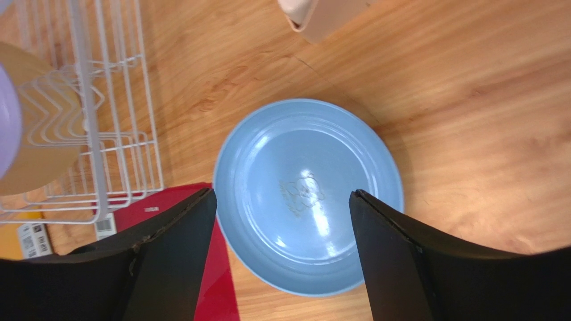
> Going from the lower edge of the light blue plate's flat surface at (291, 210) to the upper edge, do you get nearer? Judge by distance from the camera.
Yes
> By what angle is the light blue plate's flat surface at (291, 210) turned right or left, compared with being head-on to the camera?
Left by 18°
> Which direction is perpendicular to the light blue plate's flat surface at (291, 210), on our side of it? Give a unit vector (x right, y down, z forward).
[-0.32, 0.08, -0.94]
